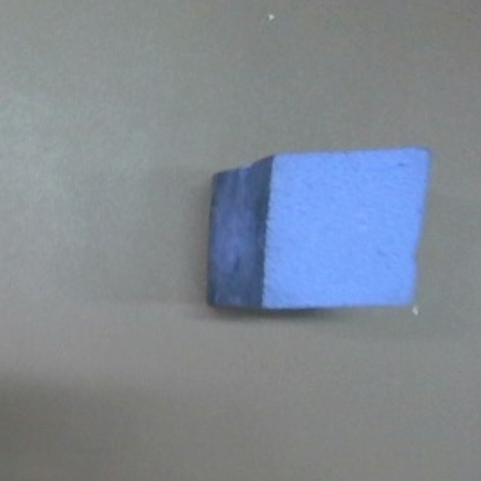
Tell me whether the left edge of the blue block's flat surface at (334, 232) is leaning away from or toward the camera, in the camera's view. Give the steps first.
Normal (right, down, forward): (0.32, -0.01, -0.95)
Result: Toward the camera

